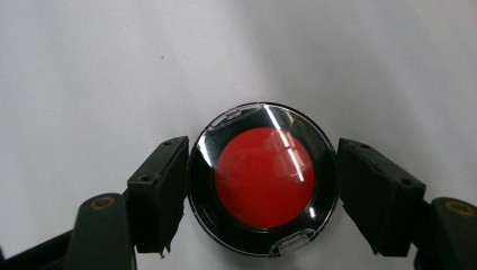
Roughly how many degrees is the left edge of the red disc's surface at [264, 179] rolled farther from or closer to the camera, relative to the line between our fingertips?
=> farther from the camera by 2°
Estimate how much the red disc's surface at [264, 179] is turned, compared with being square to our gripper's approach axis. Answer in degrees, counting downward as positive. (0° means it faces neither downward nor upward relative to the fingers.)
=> -23
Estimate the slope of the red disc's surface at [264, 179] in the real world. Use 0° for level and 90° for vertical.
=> 2°
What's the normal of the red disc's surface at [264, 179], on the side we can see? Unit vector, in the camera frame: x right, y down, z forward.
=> [-0.03, -0.09, -1.00]
